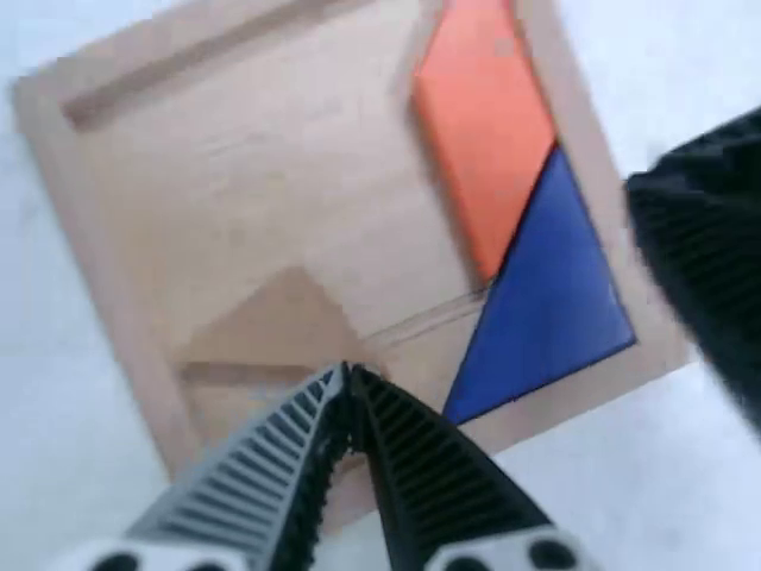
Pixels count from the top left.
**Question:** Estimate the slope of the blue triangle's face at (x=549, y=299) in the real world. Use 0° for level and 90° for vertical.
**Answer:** 1 degree

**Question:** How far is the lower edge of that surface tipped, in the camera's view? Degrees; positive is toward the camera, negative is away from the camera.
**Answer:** 0

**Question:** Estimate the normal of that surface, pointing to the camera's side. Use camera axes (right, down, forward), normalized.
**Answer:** x=0.02, y=-0.02, z=-1.00

